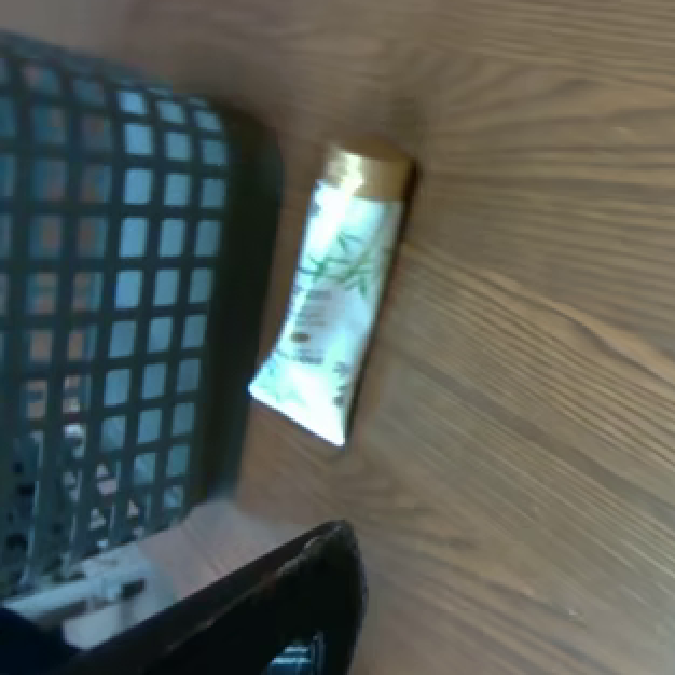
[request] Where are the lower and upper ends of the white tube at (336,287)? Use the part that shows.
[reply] (292,439) and (379,141)
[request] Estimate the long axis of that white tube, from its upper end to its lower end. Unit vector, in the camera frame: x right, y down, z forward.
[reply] x=-0.21, y=0.82, z=0.53
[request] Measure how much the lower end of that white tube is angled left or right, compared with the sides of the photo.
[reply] 16° left.
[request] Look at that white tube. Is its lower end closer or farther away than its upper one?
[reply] Farther away.
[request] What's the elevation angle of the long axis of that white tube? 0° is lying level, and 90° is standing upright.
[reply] 2°.
